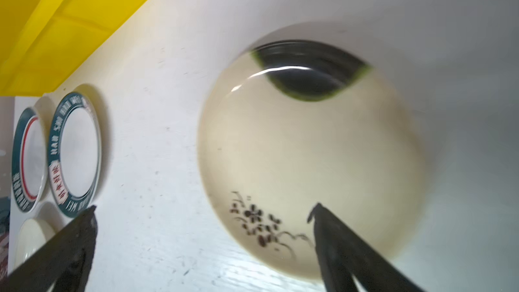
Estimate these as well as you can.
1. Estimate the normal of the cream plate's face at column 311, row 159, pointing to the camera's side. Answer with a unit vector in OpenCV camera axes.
x=-0.39, y=0.11, z=-0.92
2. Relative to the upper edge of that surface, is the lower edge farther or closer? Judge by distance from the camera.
Farther
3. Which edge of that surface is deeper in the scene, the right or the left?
The left edge
